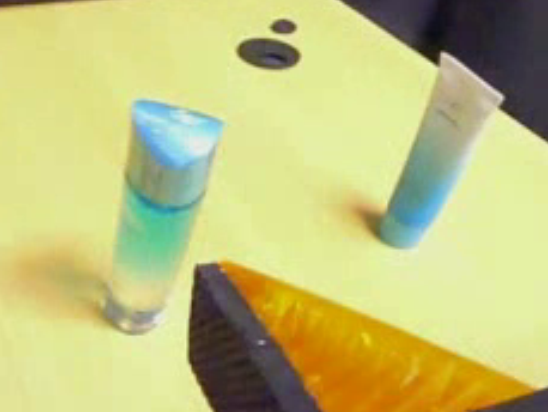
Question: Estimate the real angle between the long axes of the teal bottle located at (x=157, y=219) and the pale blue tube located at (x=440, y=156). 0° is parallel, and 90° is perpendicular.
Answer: 4°

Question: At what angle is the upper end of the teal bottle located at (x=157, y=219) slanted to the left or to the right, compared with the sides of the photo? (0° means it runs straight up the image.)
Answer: 13° to the right

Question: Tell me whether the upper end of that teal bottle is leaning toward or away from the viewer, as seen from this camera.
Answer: Toward the viewer

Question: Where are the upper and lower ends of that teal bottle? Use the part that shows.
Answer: (x=180, y=104) and (x=129, y=333)

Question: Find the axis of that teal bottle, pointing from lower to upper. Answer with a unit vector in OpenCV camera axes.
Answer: x=0.20, y=-0.64, z=-0.74

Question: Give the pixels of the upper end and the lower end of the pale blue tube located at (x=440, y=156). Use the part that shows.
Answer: (x=478, y=62) and (x=395, y=247)

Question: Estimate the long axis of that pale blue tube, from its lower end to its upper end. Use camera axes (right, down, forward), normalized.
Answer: x=0.14, y=-0.62, z=-0.77

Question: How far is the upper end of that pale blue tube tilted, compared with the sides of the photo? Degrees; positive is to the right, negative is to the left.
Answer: 24

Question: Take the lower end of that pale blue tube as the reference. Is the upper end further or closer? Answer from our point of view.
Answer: Closer

